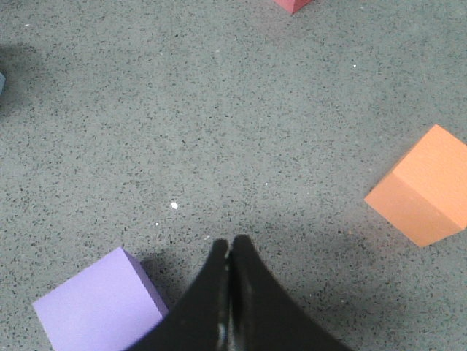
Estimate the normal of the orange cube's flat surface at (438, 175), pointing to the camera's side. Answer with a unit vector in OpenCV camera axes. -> [0.01, -0.40, -0.92]
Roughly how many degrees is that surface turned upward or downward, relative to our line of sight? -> 27 degrees up
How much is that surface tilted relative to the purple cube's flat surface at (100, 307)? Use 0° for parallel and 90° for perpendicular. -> 3 degrees
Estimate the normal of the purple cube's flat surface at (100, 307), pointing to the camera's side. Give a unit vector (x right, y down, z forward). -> [0.05, -0.38, -0.92]
